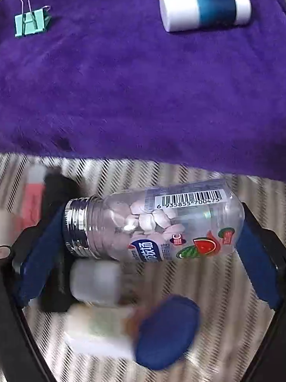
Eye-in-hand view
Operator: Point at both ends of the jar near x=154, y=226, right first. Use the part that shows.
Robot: x=244, y=215 and x=63, y=228
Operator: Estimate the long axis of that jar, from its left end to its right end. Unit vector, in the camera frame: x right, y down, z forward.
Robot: [0.98, -0.09, -0.19]
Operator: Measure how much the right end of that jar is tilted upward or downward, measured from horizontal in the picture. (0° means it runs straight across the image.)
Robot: 4 degrees up.
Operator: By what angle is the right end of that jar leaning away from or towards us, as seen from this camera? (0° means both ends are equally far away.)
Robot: 11 degrees towards.
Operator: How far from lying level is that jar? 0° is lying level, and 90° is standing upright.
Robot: 4 degrees.
